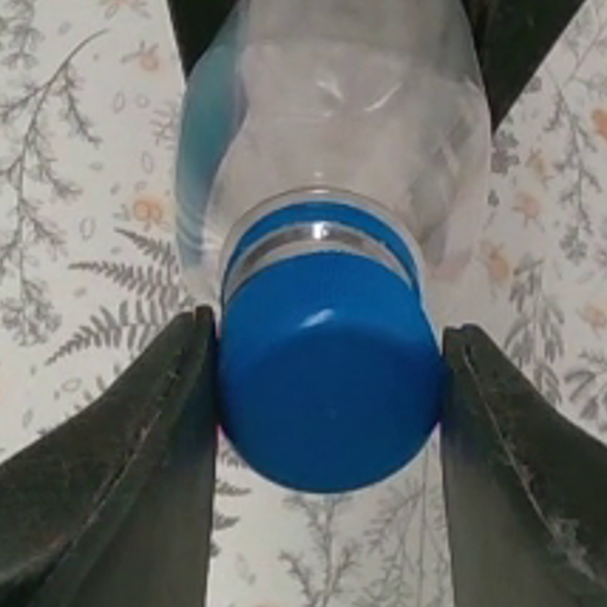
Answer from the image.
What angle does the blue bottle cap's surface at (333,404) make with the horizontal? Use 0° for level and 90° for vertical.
56 degrees

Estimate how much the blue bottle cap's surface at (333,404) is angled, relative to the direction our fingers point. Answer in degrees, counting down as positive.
-25

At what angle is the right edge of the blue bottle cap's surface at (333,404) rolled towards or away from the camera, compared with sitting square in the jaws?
4 degrees away

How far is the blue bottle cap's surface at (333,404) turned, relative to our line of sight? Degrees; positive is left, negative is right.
-3

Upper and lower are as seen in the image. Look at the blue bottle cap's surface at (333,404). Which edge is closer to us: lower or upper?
upper

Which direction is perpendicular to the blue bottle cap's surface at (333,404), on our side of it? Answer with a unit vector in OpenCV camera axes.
x=0.02, y=0.50, z=-0.87

